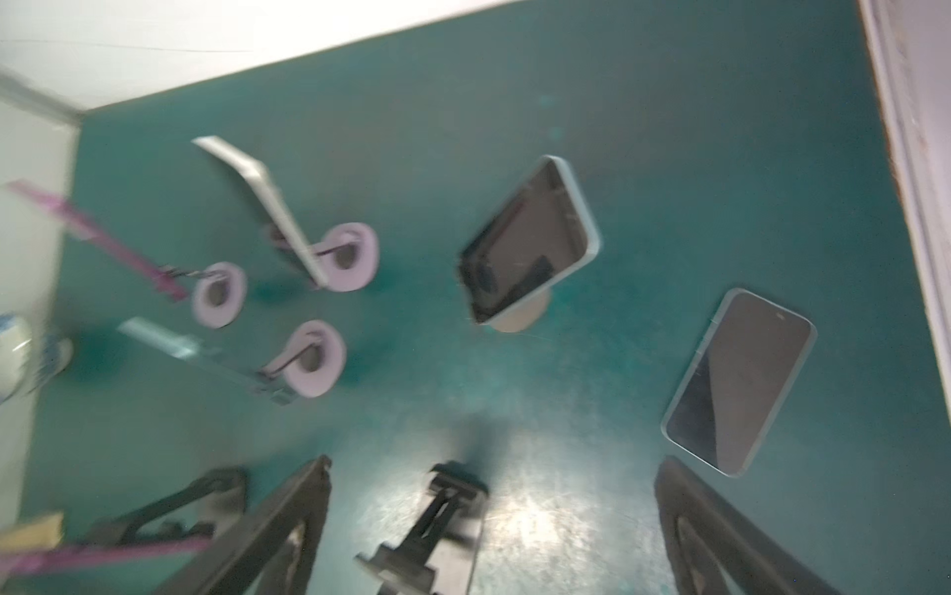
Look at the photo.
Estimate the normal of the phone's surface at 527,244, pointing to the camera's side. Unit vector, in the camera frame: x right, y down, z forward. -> x=-0.81, y=0.15, z=-0.56
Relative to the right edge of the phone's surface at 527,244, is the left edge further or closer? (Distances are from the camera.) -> further
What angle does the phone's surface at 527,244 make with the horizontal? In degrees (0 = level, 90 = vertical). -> 43°
